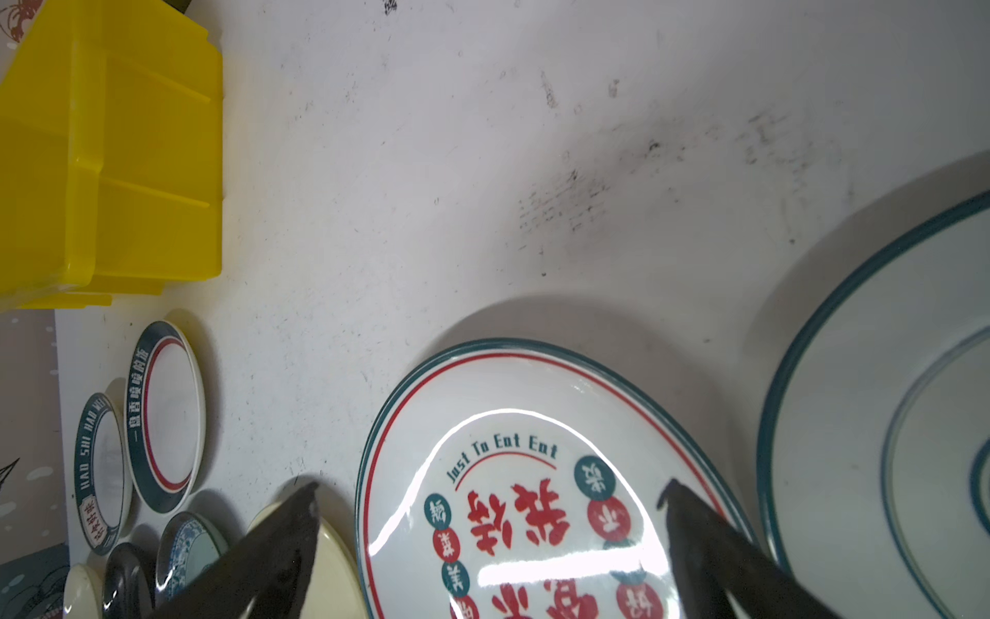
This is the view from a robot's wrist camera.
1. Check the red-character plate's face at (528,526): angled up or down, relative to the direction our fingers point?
Up
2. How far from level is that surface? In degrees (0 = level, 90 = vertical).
4 degrees
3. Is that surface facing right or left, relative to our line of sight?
Left
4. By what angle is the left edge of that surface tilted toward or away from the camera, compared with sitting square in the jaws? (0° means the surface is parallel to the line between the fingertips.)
28 degrees away
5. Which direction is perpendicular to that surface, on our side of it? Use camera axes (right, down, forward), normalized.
(-0.45, 0.04, -0.89)
